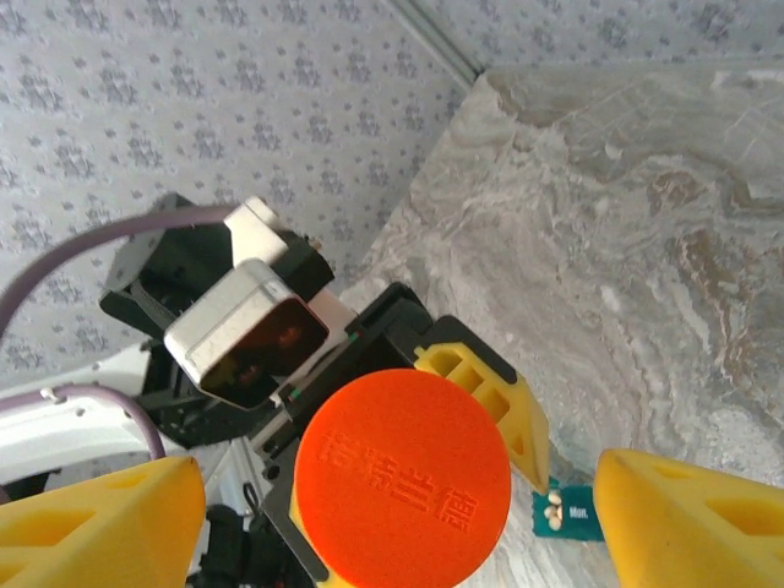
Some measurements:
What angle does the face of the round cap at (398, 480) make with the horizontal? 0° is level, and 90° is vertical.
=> 46°
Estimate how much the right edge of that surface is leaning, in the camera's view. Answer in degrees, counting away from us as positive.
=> -1
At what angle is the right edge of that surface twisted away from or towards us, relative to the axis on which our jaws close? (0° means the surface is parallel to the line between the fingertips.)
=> 1° towards
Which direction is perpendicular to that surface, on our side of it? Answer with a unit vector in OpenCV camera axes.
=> (-0.03, -0.31, -0.95)
